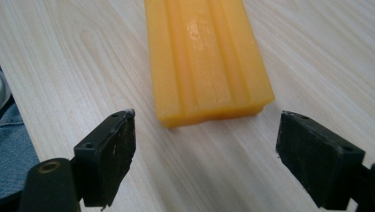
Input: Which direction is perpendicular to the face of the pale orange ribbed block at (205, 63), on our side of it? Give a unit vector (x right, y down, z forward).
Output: (0.02, -0.32, -0.95)
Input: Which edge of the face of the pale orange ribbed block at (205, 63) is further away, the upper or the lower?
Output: The upper edge.
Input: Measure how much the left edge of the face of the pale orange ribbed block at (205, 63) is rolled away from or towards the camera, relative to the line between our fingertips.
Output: 0 degrees.
